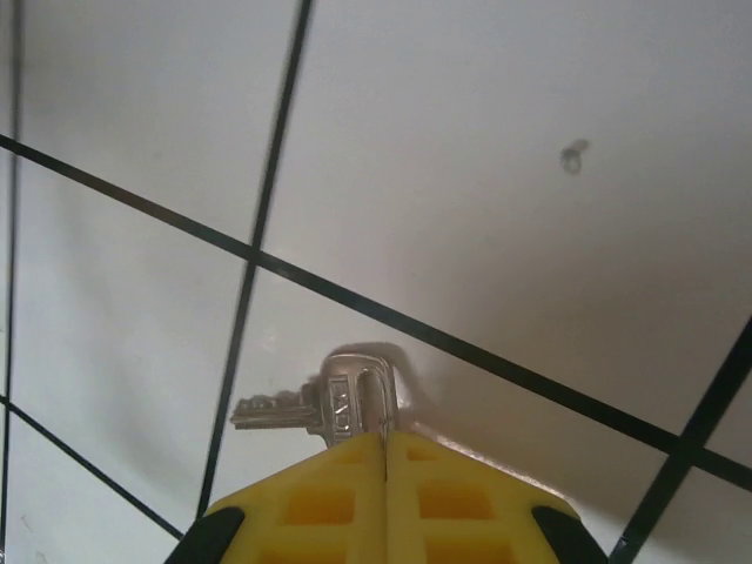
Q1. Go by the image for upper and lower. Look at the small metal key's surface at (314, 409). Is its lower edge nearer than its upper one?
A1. nope

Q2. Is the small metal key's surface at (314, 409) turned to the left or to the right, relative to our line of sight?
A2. left

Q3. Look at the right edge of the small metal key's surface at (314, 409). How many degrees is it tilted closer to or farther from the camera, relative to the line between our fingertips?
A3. closer by 25°

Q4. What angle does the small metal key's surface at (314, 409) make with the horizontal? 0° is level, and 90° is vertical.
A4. 1°

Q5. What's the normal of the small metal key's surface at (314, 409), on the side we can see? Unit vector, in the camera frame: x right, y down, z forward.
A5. [-0.44, 0.18, -0.88]

